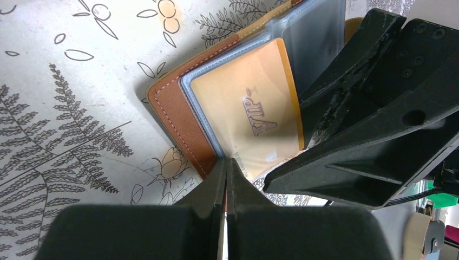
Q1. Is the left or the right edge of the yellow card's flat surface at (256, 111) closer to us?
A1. the left edge

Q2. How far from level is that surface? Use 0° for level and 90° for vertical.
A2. 28°

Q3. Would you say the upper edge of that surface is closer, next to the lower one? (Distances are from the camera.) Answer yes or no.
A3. yes

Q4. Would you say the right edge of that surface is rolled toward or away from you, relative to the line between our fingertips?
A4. away from me

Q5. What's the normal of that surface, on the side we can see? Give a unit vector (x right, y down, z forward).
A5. x=0.33, y=0.48, z=-0.81

